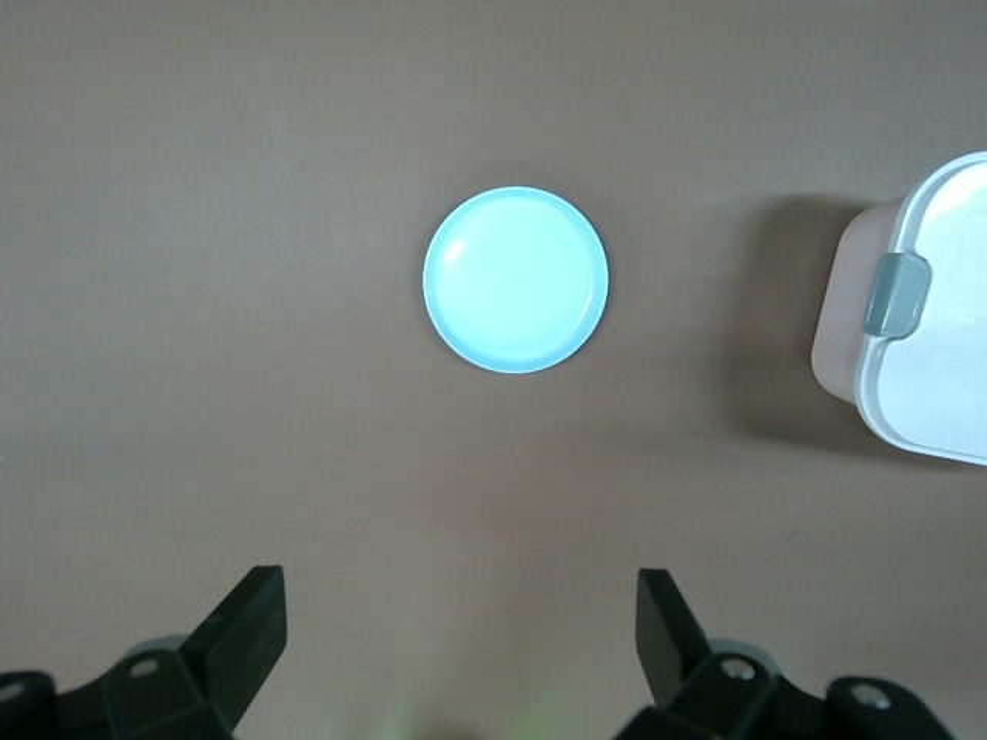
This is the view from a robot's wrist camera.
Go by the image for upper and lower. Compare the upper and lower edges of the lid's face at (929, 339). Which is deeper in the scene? lower
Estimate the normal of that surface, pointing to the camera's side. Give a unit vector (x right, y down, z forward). (-0.01, 0.16, -0.99)
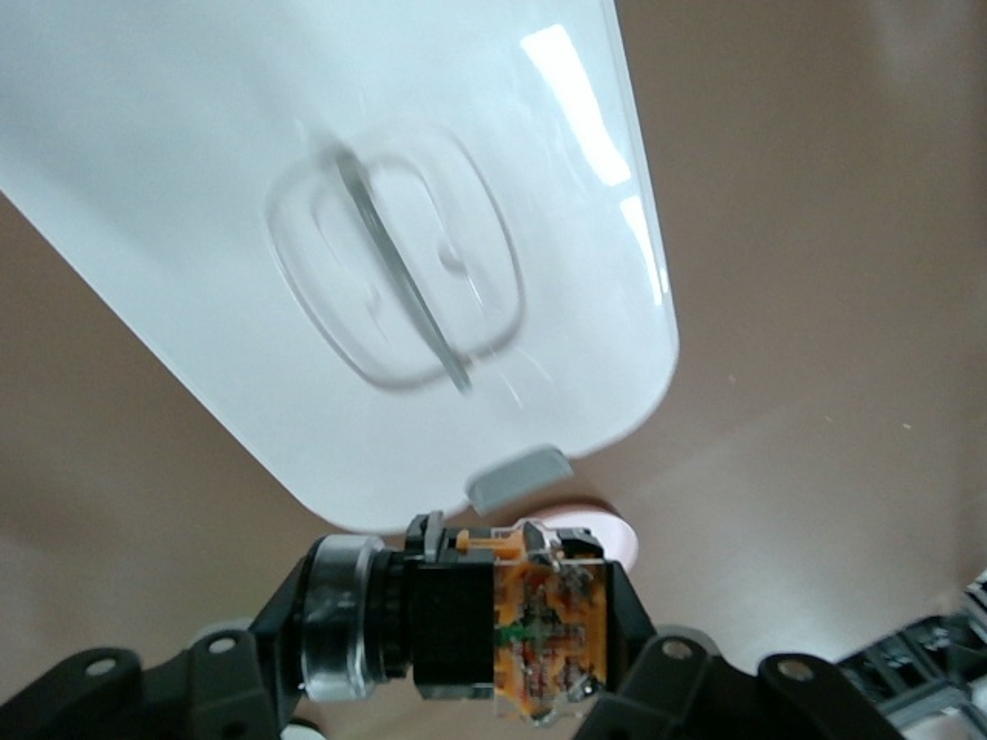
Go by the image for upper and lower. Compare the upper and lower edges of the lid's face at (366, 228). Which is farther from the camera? lower
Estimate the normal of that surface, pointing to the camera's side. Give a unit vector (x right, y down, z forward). (0.22, 0.57, -0.79)
